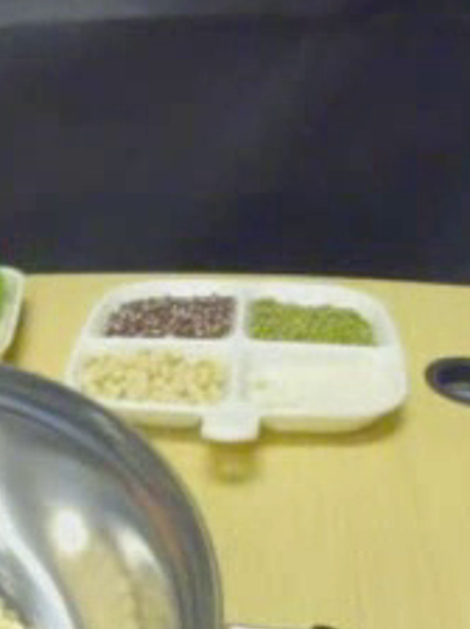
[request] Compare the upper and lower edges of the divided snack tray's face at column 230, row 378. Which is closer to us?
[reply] The lower edge
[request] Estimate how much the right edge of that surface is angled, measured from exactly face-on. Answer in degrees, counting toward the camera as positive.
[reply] 0
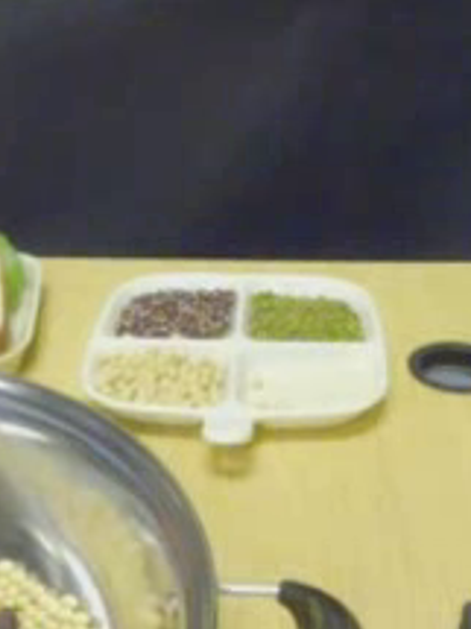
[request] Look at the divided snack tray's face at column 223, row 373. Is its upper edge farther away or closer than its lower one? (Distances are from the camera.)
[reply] Farther away
